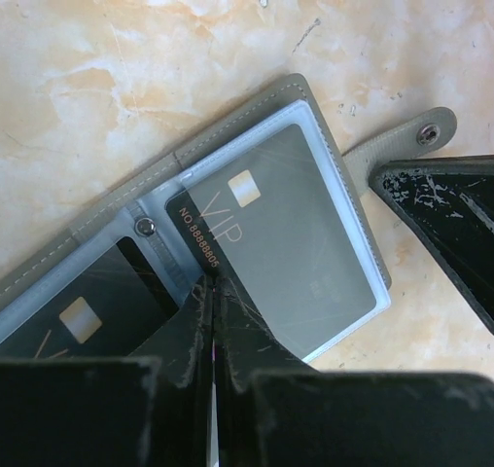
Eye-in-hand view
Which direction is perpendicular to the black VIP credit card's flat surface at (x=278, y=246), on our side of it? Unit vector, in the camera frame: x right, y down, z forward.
[0.38, 0.16, -0.91]
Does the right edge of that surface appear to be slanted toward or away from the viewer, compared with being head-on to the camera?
away
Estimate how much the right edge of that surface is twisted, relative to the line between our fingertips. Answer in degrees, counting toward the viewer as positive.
-18
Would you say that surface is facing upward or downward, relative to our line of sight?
down
